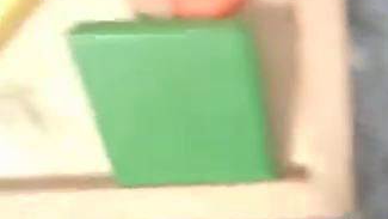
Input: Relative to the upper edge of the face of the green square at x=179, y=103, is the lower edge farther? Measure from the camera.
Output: yes
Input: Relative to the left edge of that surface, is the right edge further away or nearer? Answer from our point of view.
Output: nearer
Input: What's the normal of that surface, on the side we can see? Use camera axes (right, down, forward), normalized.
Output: (-0.24, 0.38, -0.89)
